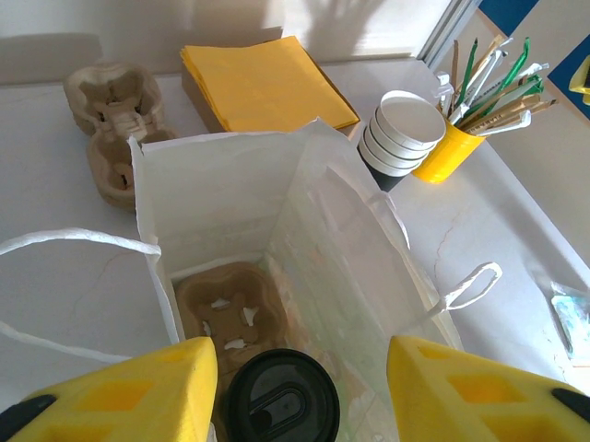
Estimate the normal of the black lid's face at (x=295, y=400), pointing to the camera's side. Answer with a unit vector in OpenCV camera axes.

x=0.20, y=-0.44, z=-0.87

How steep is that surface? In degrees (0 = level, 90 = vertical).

6 deg

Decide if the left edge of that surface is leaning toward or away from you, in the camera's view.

toward

